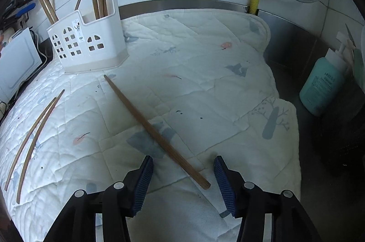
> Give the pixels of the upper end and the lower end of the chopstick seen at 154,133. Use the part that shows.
104,74 and 208,188
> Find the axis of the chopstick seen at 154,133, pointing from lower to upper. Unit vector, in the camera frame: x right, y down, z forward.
(-0.67, -0.57, 0.47)
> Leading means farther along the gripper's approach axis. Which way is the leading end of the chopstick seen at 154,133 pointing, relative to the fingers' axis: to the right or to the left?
To the left
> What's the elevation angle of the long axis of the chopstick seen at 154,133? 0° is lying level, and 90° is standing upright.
1°
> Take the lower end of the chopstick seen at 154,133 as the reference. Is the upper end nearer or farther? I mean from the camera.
Farther
